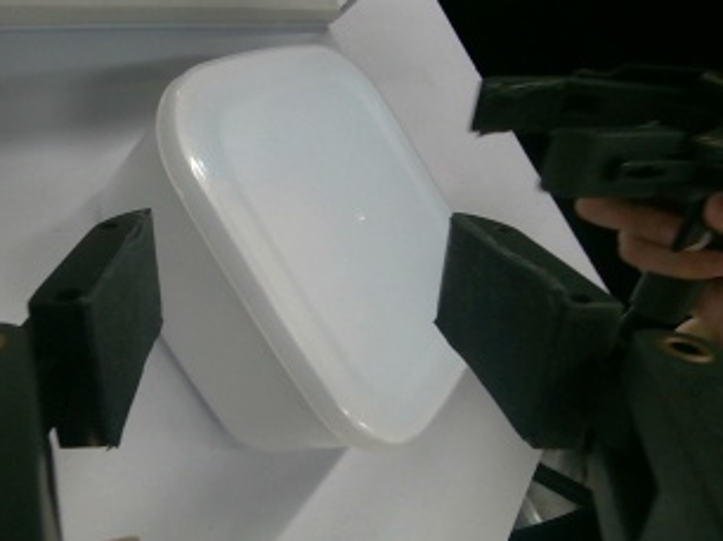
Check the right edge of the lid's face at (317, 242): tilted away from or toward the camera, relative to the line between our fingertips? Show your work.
Normal (right, down, forward): x=0.73, y=-0.34, z=-0.59
Line between the fingertips: x=0.98, y=0.00, z=0.18
Result: away from the camera
